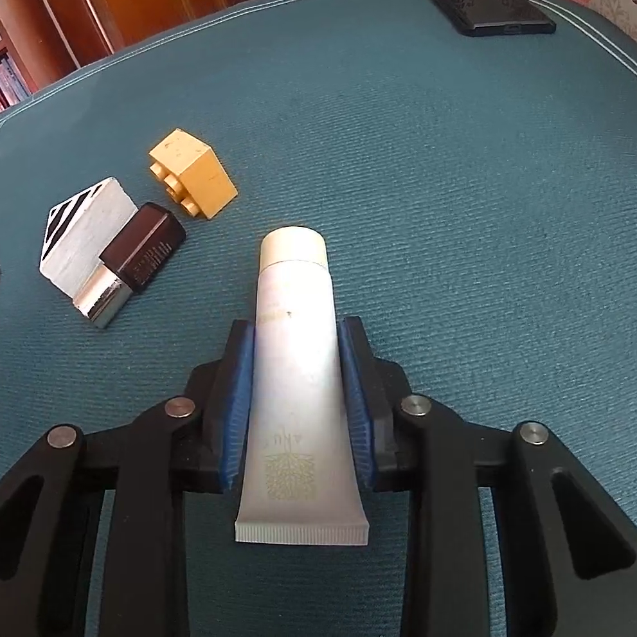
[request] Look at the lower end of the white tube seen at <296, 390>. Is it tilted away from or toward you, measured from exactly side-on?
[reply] toward
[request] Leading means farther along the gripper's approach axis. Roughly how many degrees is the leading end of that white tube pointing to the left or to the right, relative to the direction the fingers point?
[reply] left by 1°
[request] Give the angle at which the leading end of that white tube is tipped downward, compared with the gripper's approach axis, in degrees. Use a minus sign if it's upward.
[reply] -27
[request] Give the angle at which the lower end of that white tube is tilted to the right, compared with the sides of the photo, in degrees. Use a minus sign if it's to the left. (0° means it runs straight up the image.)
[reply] 1
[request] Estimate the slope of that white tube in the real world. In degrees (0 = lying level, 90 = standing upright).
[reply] 8°
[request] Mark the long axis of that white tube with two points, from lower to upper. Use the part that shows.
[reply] <299, 550> and <292, 227>
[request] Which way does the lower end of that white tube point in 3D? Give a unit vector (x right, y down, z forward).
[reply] (0.06, 0.81, -0.58)
